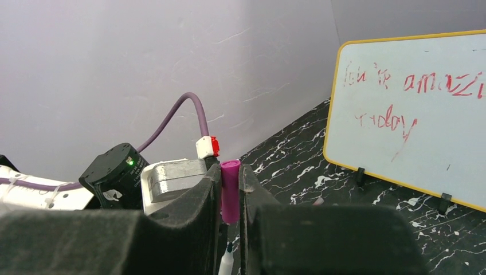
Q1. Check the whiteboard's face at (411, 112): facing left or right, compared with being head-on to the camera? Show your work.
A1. Normal (right, down, forward): (-0.77, 0.07, -0.64)
Result: left

